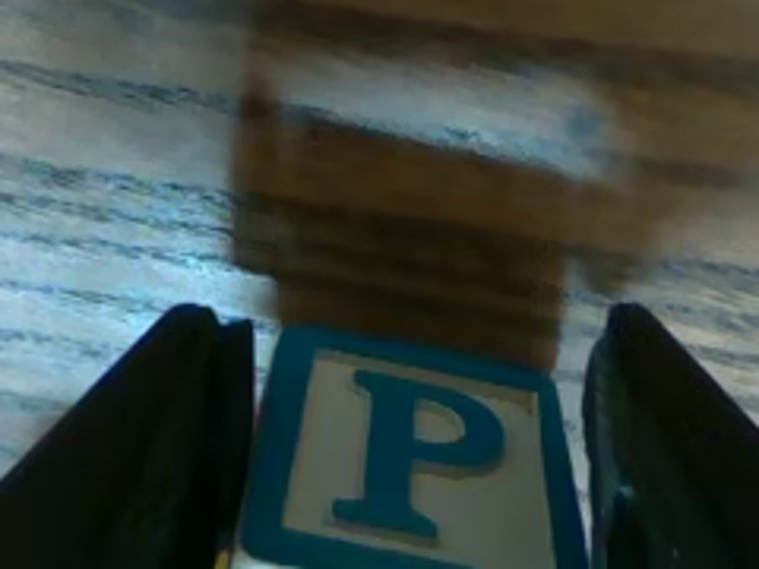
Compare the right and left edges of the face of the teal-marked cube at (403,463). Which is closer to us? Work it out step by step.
Normal (right, down, forward): [0.17, -0.81, -0.56]
Result: The left edge.
